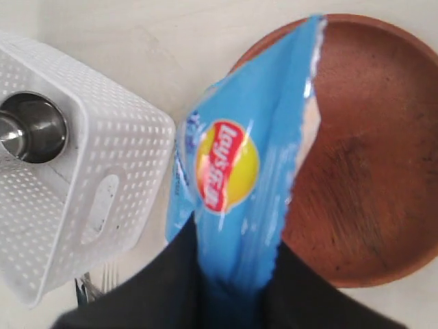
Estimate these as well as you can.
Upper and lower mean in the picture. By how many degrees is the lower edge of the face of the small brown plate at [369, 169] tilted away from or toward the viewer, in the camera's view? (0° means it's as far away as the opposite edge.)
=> Away by 5°.
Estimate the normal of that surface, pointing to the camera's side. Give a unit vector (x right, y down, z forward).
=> (-0.52, 0.07, -0.85)
